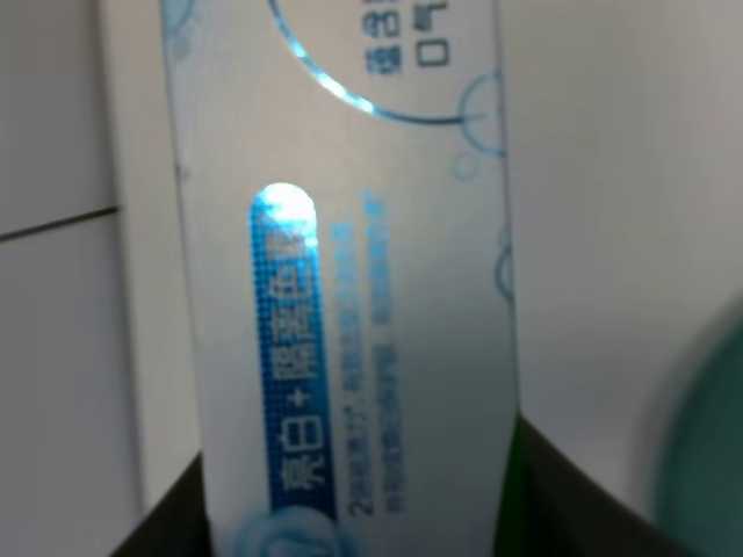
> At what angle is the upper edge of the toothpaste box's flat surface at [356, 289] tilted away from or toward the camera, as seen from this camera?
5° toward
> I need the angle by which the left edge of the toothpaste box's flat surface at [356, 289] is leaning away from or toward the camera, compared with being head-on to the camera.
2° toward
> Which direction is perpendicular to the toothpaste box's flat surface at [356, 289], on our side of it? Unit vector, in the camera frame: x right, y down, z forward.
[0.06, 0.07, -1.00]
